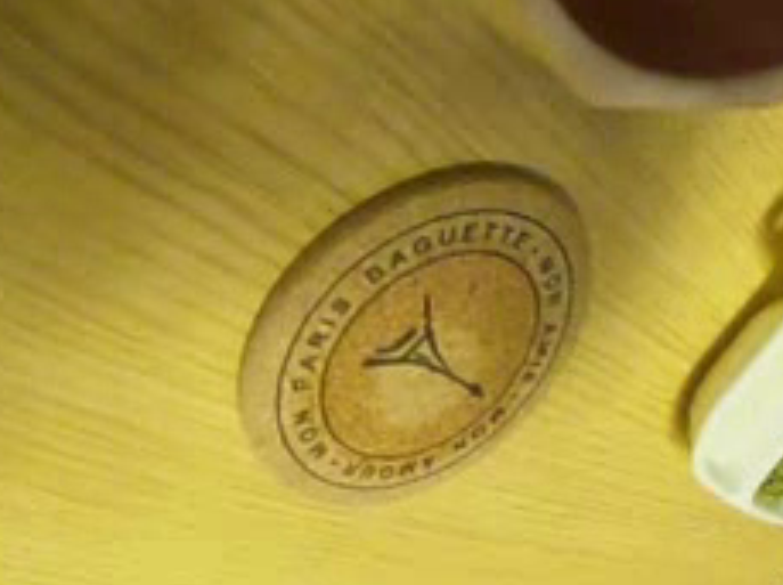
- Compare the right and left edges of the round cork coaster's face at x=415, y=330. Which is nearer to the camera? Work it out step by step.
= Normal (right, down, forward): [0.56, 0.47, -0.68]
Result: the left edge
